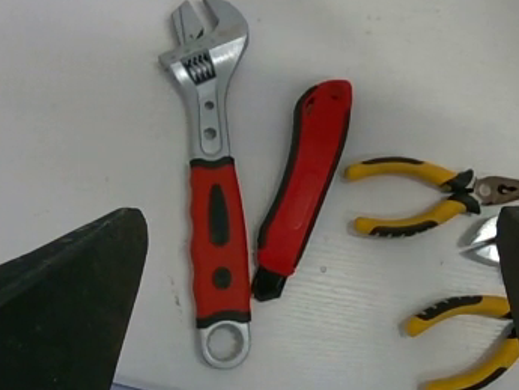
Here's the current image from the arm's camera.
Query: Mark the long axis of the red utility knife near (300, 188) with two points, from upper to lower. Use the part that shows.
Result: (336, 78) and (263, 302)
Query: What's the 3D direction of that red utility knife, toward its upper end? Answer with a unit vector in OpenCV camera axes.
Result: (0.32, -0.93, 0.18)
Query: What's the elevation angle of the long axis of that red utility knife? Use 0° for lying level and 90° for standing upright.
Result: 4°
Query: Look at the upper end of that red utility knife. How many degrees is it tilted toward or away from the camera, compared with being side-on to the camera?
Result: Away by 13°
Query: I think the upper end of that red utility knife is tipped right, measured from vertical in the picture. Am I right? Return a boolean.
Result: True
